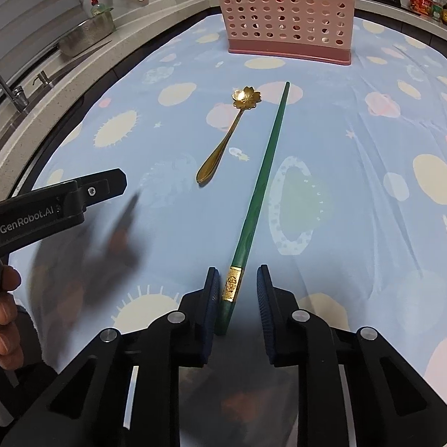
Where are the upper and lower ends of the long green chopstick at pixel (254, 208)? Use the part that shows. (288, 82) and (217, 334)
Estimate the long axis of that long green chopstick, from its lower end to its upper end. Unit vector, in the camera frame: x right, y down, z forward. [0.30, -0.88, 0.37]
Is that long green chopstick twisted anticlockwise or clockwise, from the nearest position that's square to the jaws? clockwise
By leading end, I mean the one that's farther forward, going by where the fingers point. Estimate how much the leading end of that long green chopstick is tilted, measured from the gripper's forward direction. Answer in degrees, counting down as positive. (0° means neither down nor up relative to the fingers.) -50
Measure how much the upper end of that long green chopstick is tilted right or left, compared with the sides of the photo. right by 16 degrees
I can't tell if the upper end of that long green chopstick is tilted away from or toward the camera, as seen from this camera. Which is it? away from the camera
